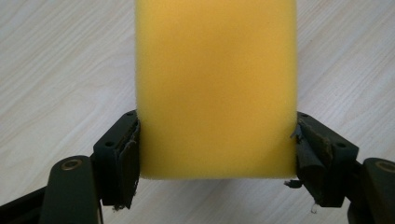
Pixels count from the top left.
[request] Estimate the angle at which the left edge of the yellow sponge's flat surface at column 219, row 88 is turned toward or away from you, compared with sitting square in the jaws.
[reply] away by 2°
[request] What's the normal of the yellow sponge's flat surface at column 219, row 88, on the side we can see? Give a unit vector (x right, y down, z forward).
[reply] (-0.03, 0.02, -1.00)
